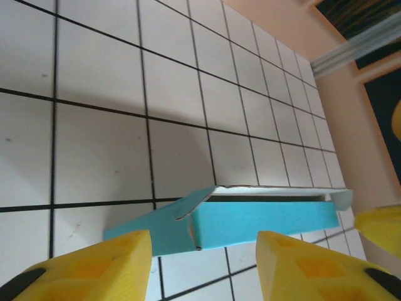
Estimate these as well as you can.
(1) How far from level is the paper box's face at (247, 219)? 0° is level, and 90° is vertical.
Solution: 3 degrees
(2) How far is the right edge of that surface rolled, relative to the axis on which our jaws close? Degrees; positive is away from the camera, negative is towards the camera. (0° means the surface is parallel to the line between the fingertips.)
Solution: 38
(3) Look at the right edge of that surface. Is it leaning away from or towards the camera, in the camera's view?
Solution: away from the camera
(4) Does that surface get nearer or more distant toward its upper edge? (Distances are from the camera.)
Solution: more distant
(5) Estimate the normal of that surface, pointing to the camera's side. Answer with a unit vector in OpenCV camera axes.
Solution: x=0.61, y=-0.33, z=-0.72
